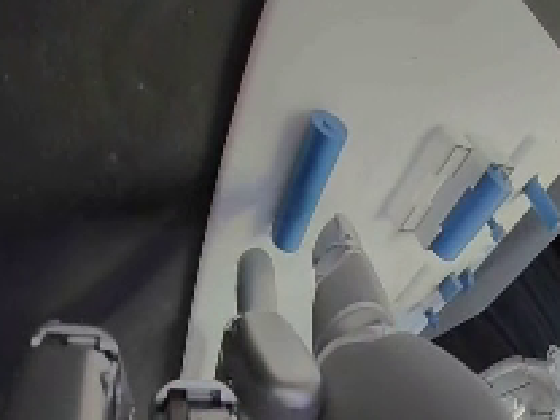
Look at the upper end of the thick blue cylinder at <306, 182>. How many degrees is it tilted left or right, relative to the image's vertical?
Right by 22 deg
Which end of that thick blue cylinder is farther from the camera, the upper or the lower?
Lower
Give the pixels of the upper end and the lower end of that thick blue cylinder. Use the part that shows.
<334, 115> and <280, 249>
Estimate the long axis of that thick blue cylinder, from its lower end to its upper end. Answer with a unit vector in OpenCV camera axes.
x=0.31, y=-0.71, z=-0.63
